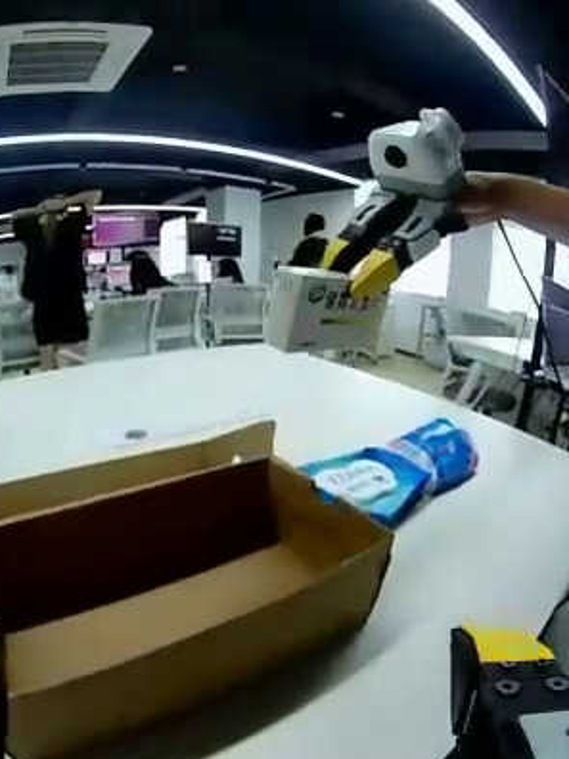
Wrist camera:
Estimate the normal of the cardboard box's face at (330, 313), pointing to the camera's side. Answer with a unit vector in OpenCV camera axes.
(0.62, 0.44, -0.65)
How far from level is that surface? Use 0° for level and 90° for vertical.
78°
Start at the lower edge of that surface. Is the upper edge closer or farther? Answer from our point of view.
Closer
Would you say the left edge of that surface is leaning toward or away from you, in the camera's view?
Toward
